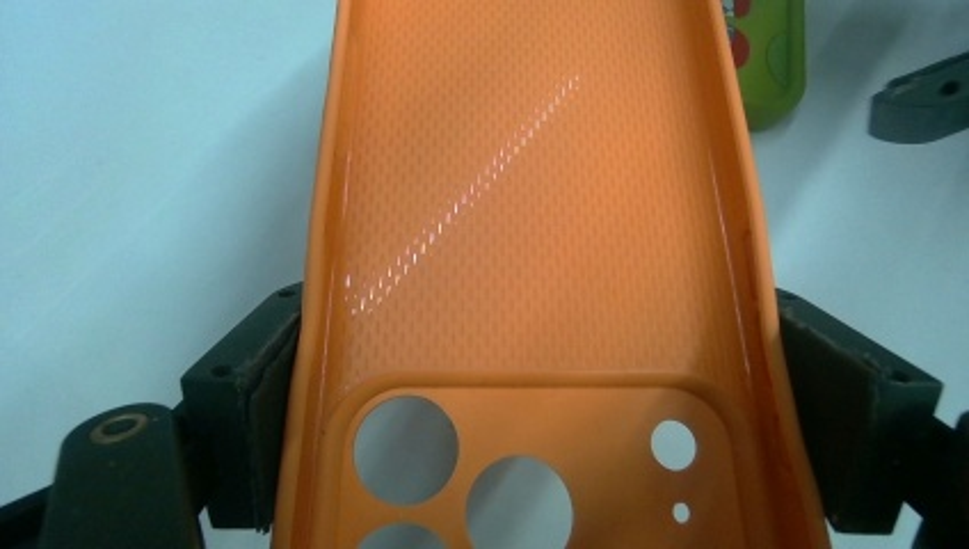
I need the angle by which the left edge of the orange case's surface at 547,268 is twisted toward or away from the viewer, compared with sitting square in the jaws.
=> 1 deg toward
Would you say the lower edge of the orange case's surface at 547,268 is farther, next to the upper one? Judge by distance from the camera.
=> no
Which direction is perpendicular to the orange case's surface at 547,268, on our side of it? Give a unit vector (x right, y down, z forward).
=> x=0.01, y=-0.33, z=-0.94
